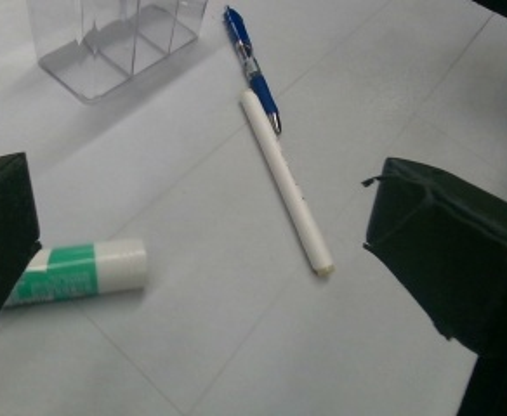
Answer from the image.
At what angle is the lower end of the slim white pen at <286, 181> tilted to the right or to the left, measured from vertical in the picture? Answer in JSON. {"direction": "right", "degrees": 24}
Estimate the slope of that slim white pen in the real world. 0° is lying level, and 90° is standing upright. 1 degree
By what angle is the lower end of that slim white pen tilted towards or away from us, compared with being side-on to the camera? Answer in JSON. {"direction": "towards", "degrees": 26}
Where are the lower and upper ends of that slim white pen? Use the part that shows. <328, 275> and <245, 91>
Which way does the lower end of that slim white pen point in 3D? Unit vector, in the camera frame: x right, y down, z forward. [0.33, 0.86, -0.38]
